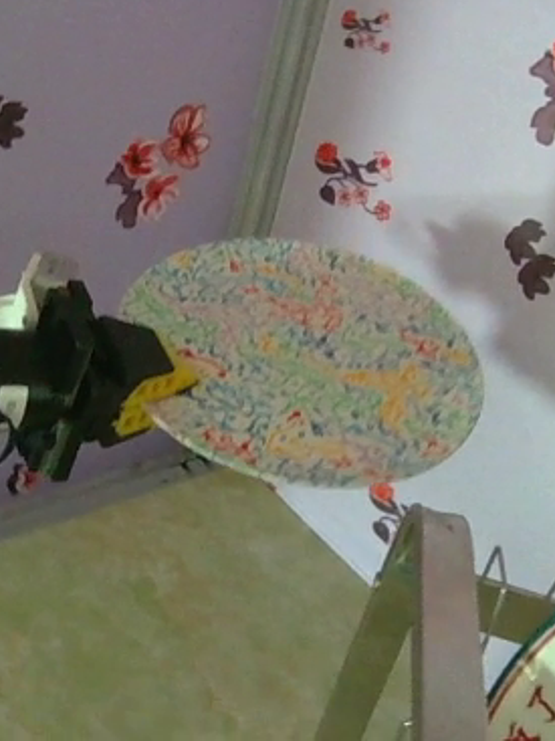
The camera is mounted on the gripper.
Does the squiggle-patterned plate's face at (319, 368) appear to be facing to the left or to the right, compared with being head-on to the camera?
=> To the right
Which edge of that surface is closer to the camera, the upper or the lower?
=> The lower edge
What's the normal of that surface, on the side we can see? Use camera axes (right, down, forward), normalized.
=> x=0.16, y=-0.74, z=-0.65
